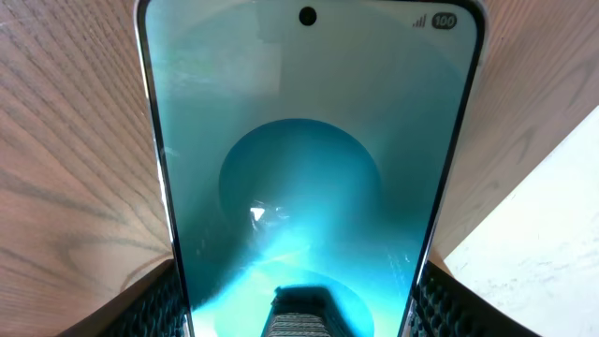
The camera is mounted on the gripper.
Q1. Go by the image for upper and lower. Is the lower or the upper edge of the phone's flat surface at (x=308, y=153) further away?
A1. the lower edge

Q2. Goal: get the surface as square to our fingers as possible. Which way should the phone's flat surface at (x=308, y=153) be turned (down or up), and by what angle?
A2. 0°

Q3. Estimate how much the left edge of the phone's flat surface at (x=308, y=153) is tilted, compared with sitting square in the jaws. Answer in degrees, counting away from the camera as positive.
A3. 2

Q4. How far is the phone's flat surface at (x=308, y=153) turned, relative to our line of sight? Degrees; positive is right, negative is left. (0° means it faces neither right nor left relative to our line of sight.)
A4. -2

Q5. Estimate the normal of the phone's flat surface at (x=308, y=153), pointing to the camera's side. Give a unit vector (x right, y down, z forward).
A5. x=-0.05, y=0.44, z=-0.89

